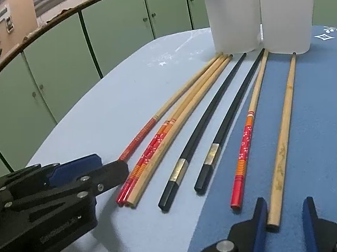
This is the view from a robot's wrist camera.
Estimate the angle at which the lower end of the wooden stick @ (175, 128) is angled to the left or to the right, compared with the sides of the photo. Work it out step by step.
Ends: lower (128, 207); upper (232, 56)
Result: 34 deg left
